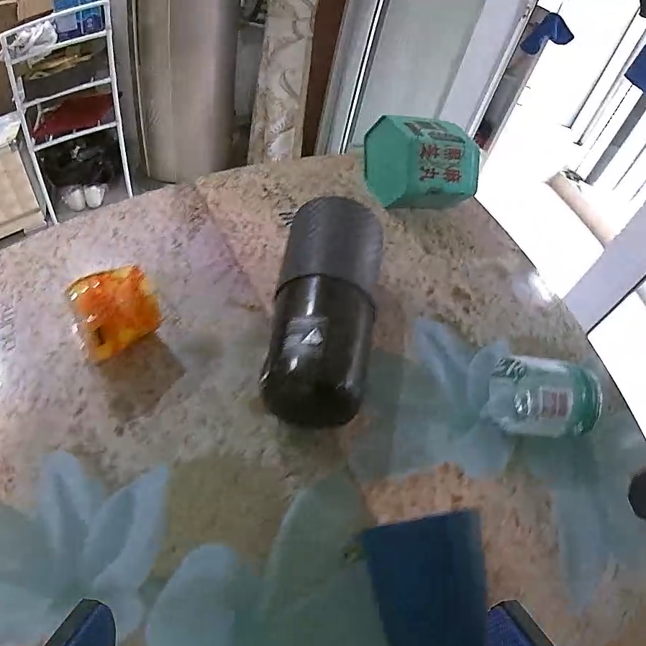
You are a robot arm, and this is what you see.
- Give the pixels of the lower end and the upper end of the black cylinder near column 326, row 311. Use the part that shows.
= column 311, row 429 and column 342, row 195
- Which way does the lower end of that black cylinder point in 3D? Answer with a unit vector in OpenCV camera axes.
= x=-0.11, y=0.84, z=-0.53
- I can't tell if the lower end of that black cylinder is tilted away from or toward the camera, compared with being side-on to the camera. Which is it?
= Toward
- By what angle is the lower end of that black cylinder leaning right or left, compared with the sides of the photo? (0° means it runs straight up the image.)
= Left by 8°
